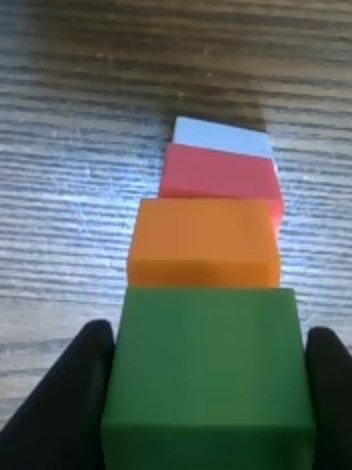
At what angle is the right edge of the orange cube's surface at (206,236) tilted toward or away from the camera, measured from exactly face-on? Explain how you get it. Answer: Normal (right, down, forward): [0.03, -0.83, -0.55]
Result: Away by 6°.
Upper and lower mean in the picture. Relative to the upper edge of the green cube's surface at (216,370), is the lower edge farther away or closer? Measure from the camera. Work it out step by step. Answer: Normal (right, down, forward): [0.00, -0.80, -0.61]
Result: Closer.
